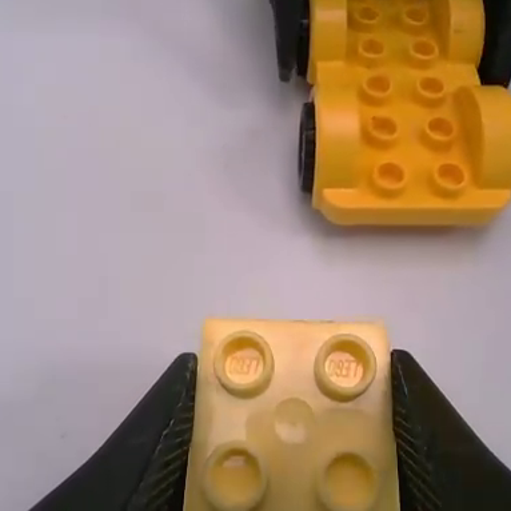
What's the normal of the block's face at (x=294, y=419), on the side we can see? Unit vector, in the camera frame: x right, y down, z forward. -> [-0.05, -0.33, -0.94]
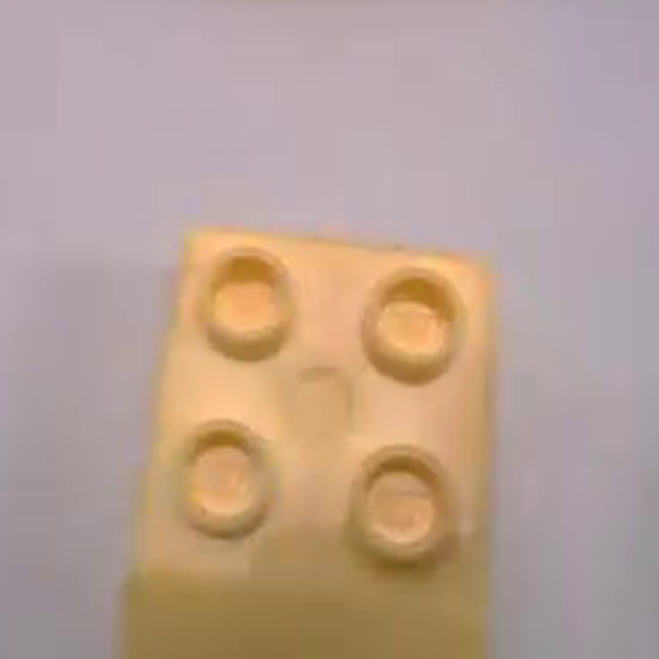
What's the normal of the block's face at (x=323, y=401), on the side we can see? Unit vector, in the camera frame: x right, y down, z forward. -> [-0.02, -0.22, -0.98]
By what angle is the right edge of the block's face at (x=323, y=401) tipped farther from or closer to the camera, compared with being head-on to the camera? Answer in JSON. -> {"direction": "closer", "degrees": 1}
